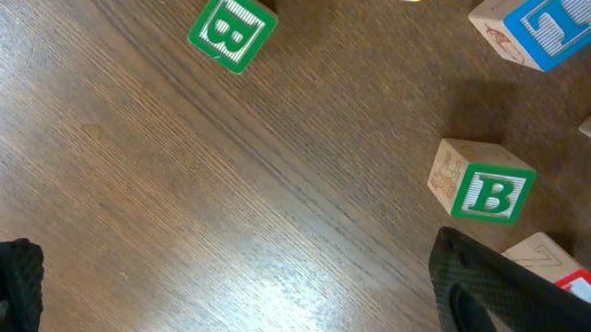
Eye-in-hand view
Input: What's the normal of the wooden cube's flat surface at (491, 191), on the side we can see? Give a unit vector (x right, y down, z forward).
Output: x=0.03, y=0.44, z=-0.90
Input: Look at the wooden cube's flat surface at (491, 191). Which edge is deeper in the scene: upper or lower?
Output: The lower edge
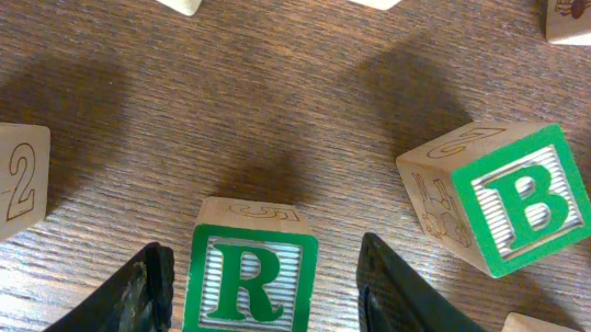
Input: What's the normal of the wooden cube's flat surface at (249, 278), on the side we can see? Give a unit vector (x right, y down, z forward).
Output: x=0.16, y=0.13, z=-0.98
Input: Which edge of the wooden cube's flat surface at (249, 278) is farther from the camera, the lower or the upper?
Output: The lower edge
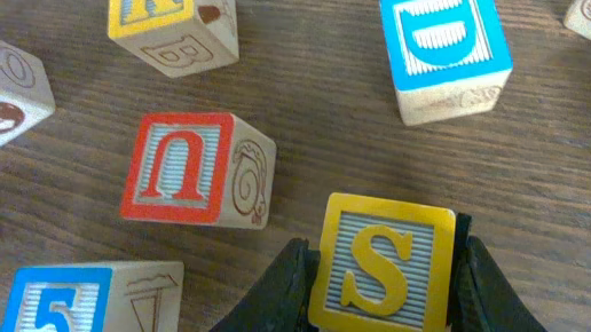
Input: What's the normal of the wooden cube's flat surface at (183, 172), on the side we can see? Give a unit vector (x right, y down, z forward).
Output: x=-0.31, y=-0.19, z=-0.93
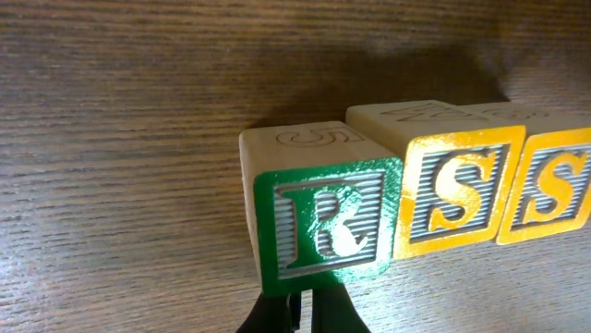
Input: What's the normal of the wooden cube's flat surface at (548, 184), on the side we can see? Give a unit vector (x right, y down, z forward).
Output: x=0.25, y=0.36, z=-0.90
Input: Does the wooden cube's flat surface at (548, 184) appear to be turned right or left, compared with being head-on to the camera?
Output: Right
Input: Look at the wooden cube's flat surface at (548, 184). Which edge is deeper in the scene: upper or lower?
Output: The lower edge
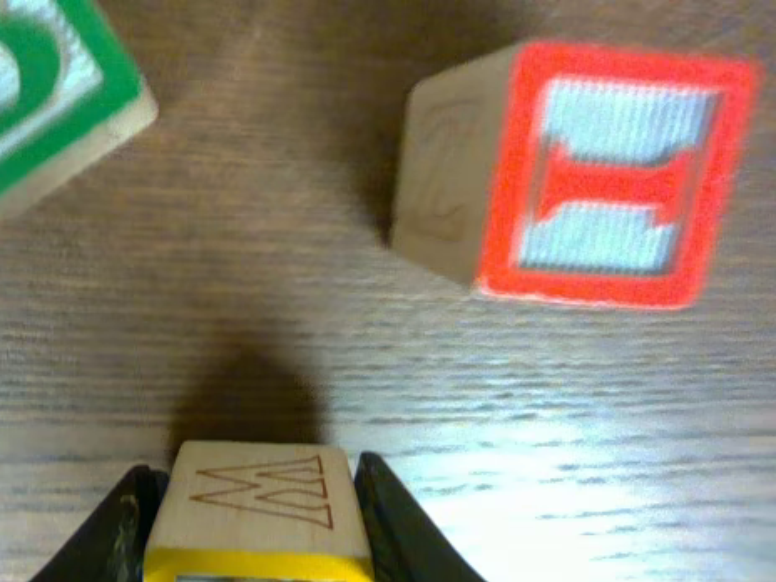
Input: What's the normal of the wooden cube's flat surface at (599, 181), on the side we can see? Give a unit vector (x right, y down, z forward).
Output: x=0.29, y=0.22, z=-0.93
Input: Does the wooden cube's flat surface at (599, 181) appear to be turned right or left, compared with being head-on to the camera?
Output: Right
